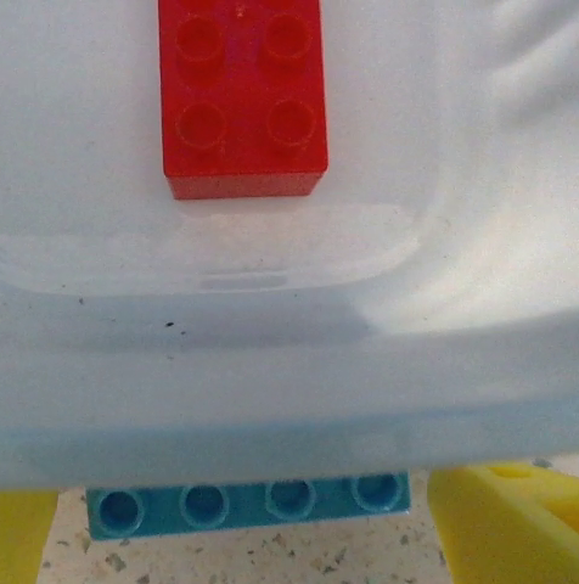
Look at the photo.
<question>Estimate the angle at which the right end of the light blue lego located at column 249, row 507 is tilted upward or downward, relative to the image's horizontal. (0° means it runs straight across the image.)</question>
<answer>5 degrees upward</answer>
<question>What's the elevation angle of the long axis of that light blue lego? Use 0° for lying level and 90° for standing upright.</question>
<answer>3 degrees</answer>
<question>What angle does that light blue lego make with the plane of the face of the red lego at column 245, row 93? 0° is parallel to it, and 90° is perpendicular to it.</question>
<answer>3 degrees</answer>
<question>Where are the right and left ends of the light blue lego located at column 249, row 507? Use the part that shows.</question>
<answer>column 412, row 493 and column 85, row 520</answer>
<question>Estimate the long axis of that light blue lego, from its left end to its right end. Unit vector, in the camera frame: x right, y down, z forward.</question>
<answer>x=0.98, y=-0.06, z=0.17</answer>
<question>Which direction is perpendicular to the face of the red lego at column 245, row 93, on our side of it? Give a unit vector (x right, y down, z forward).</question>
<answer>x=0.11, y=-0.01, z=-0.99</answer>
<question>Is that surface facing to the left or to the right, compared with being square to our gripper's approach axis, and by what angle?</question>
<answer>1 degree to the right</answer>
